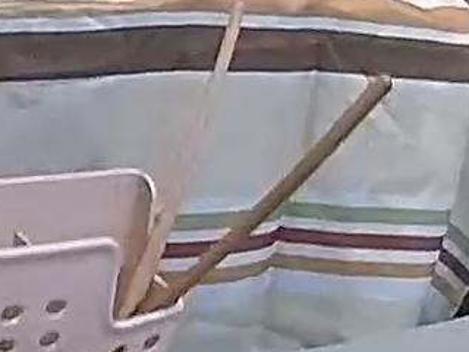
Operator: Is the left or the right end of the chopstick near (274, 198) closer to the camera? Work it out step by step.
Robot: Ends: right (388, 78); left (152, 312)
Axis, left to right (right, down, forward): [0.70, -0.67, -0.26]
Result: right
